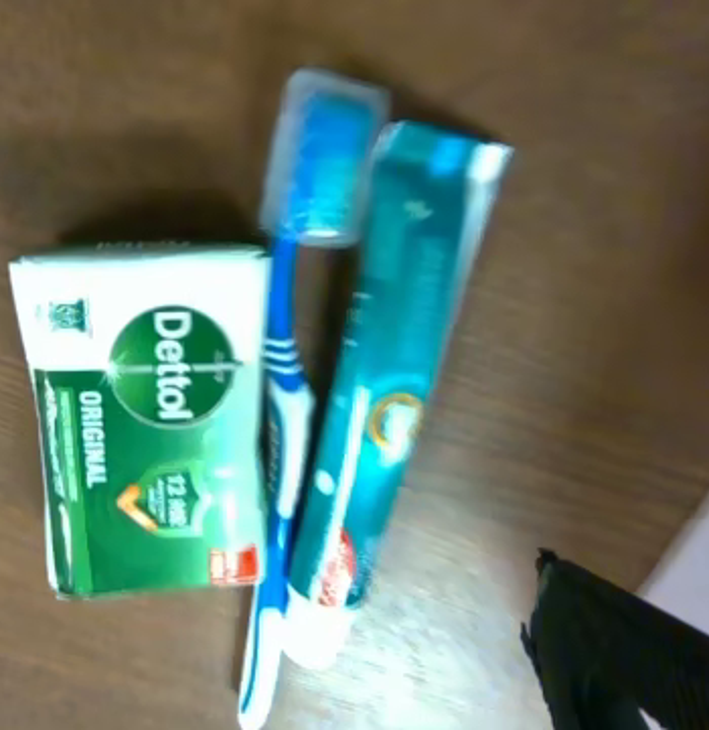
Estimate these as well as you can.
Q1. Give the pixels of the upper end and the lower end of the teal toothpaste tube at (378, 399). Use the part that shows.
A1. (453, 130) and (303, 665)

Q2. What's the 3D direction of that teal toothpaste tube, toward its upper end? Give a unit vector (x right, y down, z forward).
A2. (0.25, -0.95, -0.20)

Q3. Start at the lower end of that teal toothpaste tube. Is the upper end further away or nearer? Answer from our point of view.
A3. Nearer.

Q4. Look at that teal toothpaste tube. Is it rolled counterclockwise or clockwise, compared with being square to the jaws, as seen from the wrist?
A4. Clockwise.

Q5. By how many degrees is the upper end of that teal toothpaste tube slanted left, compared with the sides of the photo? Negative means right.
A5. -16

